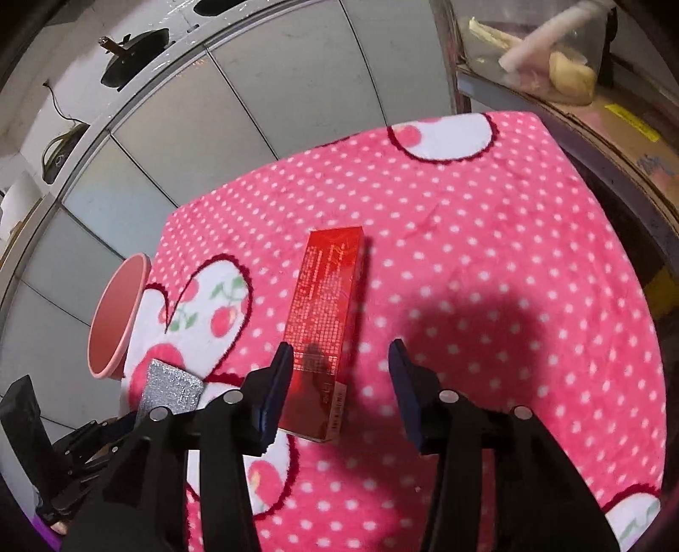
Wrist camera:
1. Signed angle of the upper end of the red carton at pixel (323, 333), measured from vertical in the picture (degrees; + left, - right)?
-5
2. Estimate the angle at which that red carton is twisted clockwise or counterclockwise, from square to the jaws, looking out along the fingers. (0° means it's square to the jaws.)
5° clockwise
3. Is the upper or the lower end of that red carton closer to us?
Lower
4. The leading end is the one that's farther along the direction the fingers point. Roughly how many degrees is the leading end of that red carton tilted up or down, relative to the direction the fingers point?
47° up
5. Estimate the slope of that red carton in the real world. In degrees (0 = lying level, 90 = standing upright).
0°
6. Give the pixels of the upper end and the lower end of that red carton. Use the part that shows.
(333, 223) and (314, 442)
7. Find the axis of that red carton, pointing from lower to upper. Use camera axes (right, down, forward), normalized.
(0.07, -0.87, 0.48)
